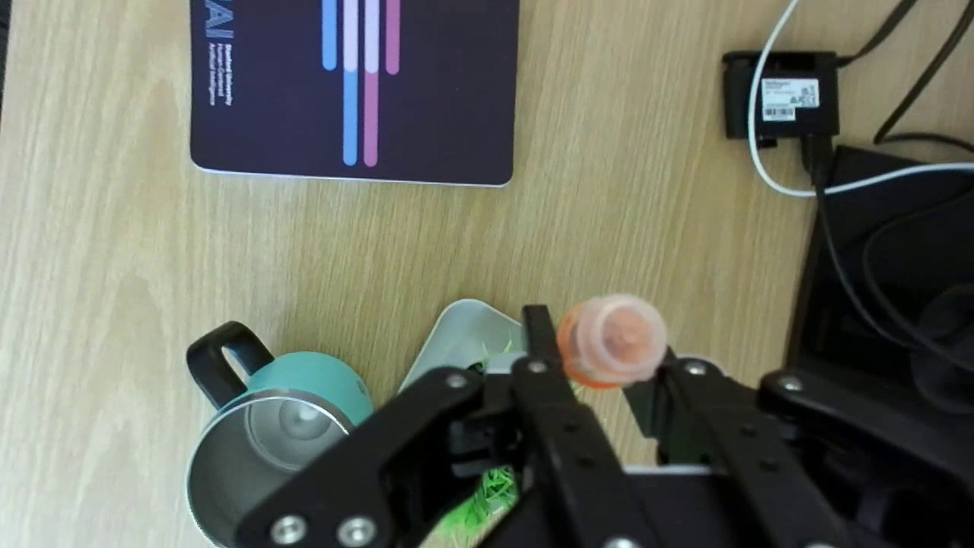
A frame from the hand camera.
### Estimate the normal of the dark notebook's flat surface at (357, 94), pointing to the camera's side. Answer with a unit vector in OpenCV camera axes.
(0.20, 0.10, -0.98)

